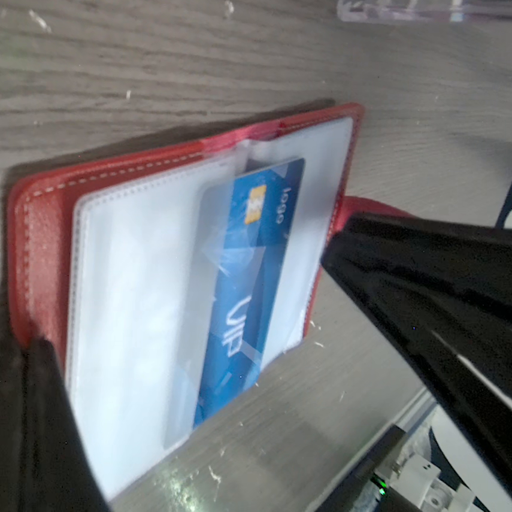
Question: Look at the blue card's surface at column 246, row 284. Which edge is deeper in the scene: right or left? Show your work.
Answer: Normal (right, down, forward): [0.83, 0.39, -0.40]
Result: Right

